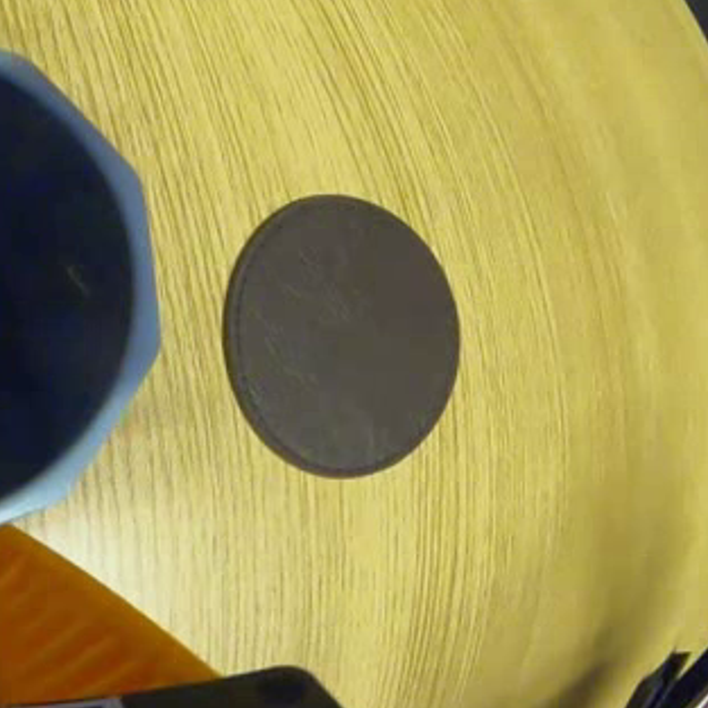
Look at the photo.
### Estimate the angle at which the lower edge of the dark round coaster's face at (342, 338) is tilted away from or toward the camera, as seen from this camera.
5 degrees toward.

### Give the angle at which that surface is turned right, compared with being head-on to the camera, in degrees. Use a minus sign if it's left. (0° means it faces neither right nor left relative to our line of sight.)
35

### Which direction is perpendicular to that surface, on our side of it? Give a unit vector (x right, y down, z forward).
x=0.58, y=-0.05, z=-0.81

